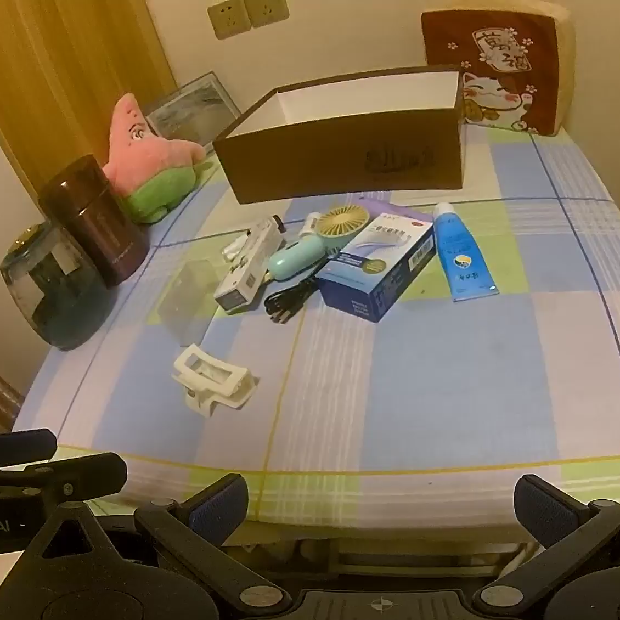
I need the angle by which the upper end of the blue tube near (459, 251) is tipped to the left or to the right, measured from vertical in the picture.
to the left by 20 deg
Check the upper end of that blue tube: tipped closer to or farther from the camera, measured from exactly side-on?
farther from the camera
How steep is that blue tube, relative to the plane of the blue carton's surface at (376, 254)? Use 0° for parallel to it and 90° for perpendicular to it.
13 deg
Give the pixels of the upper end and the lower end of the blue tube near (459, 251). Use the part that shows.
(440, 203) and (477, 301)
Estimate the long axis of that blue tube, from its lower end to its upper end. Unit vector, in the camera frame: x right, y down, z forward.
(-0.08, -0.82, 0.57)
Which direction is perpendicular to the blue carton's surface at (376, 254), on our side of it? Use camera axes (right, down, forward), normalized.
(-0.28, -0.70, -0.66)
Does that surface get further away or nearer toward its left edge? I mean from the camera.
further away
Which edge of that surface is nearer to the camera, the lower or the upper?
the lower edge
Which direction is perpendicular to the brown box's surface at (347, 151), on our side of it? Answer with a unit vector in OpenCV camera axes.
(-0.27, 0.76, -0.59)
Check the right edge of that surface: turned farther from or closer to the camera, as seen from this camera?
closer to the camera
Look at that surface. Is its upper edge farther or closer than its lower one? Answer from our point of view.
closer
